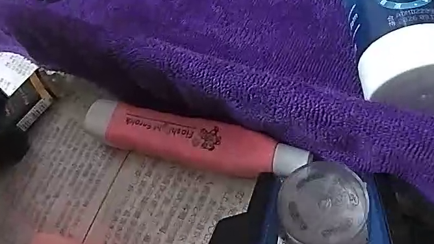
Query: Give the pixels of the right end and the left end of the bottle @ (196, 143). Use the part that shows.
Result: (310, 164) and (85, 117)
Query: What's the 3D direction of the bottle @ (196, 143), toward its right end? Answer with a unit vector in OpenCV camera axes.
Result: [0.92, 0.16, -0.37]
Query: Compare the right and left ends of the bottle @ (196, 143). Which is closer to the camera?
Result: the right end
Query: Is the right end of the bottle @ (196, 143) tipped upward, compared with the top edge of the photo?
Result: no
